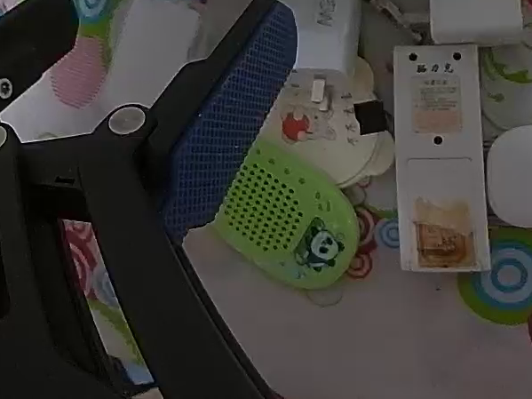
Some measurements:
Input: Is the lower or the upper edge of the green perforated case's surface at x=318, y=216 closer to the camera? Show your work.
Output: Normal (right, down, forward): x=-0.49, y=0.24, z=-0.84
Result: Upper.
